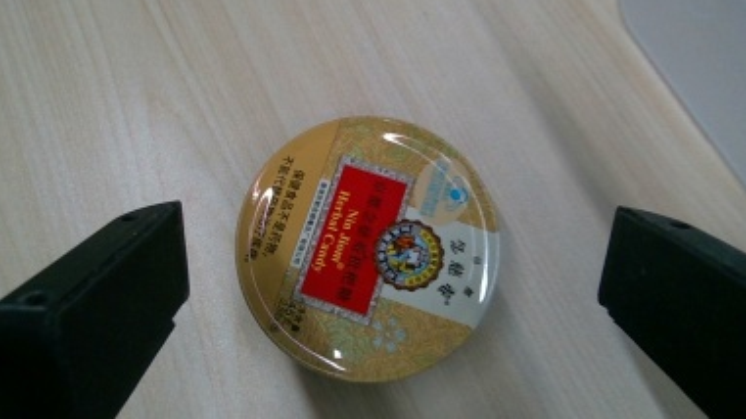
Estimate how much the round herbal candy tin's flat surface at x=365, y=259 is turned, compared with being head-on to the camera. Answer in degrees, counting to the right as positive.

0

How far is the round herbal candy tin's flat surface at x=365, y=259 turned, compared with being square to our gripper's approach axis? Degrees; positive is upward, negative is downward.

32

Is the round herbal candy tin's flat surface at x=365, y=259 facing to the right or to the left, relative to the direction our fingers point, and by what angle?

3° to the left

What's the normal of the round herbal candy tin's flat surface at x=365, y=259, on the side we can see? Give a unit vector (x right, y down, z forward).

x=0.02, y=-0.18, z=-0.98

